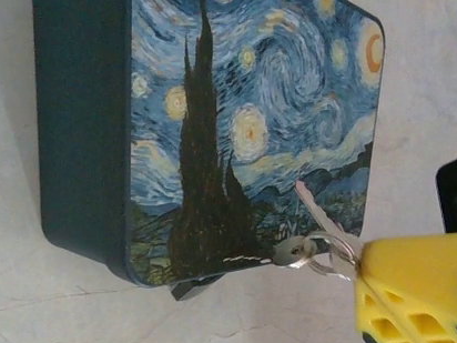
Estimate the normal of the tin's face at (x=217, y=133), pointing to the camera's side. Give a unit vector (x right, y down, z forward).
[0.71, 0.06, -0.70]
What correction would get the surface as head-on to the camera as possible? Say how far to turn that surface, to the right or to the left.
turn it left by 44°
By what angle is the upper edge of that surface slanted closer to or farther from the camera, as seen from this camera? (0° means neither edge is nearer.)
0°
